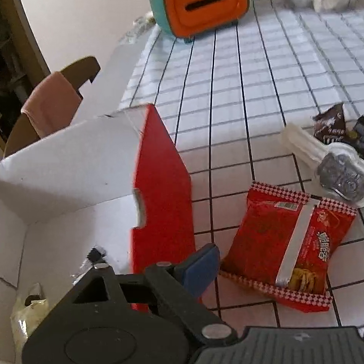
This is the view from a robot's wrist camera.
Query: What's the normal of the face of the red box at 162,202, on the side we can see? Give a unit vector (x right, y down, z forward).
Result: [0.93, -0.24, -0.29]
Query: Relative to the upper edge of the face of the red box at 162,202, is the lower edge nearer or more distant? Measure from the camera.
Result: nearer
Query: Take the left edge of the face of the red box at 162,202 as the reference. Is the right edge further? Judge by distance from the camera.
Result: yep
